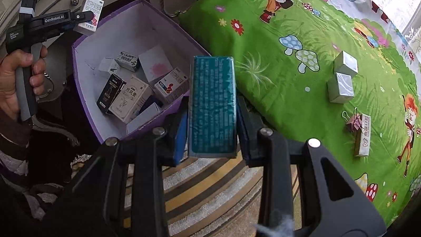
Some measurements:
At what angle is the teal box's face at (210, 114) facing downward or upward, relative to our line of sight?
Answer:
Upward by 7°.
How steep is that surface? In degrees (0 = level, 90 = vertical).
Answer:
10°.
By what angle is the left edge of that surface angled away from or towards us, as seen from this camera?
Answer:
Away from us by 3°.
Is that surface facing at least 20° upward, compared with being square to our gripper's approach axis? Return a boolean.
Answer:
True
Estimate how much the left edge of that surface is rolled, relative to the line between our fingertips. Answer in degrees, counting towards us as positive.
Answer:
-2
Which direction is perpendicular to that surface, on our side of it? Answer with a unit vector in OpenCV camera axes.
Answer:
[-0.05, -0.10, -0.99]
